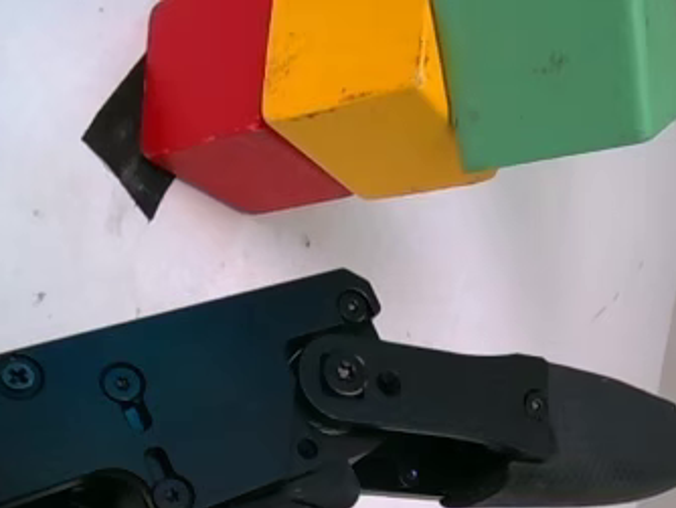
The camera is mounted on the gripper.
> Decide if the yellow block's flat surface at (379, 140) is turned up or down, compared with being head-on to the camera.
Down
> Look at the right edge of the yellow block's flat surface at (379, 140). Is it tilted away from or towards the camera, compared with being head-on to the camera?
Towards the camera
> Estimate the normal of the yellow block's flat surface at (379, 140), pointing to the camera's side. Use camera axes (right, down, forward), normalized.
(-0.12, 0.93, -0.35)
